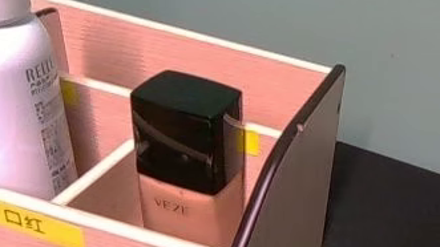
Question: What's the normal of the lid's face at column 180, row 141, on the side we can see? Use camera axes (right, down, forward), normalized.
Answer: x=-0.46, y=0.47, z=-0.75

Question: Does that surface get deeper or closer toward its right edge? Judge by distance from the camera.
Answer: Closer

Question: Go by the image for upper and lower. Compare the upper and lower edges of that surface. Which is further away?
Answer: The lower edge

